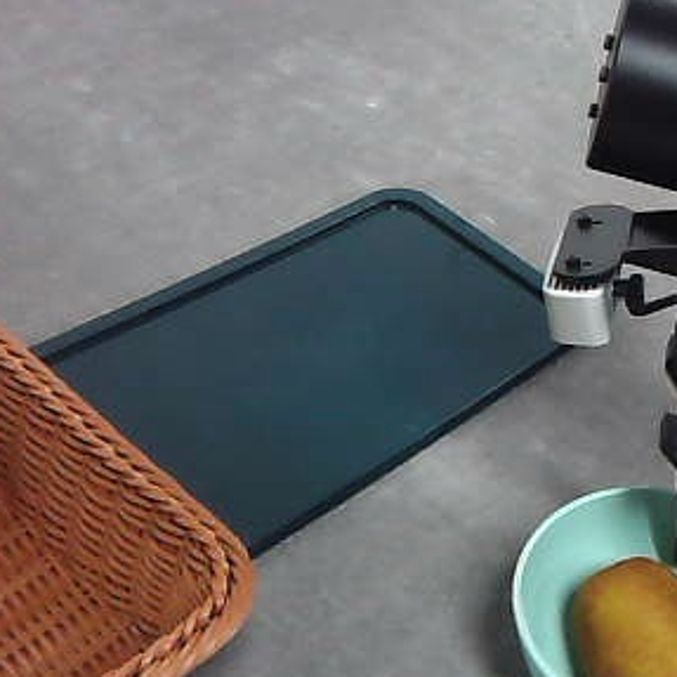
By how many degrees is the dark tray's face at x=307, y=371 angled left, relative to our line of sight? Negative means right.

3

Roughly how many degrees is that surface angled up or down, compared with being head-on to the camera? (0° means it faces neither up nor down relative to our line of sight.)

47 degrees up.

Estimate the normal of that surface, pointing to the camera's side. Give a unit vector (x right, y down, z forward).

[-0.01, -0.75, -0.67]

